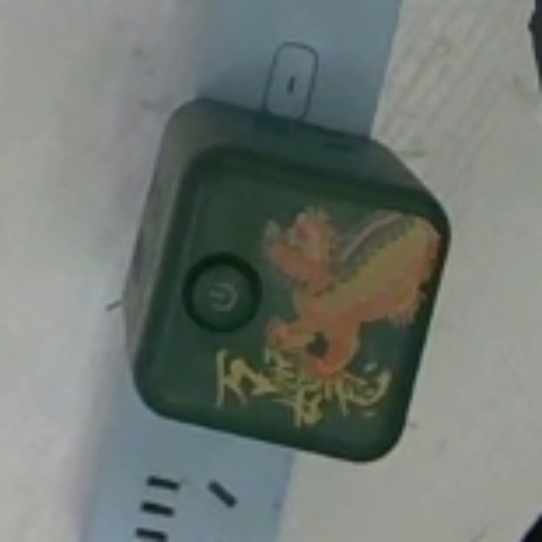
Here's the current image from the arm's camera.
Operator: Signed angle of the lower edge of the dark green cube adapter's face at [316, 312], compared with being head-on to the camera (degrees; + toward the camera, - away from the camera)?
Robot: -18
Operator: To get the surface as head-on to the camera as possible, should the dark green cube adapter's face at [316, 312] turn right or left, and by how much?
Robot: Turn it 9 deg left.
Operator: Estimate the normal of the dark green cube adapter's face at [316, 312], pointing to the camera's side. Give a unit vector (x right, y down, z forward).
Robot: [0.12, 0.29, -0.95]
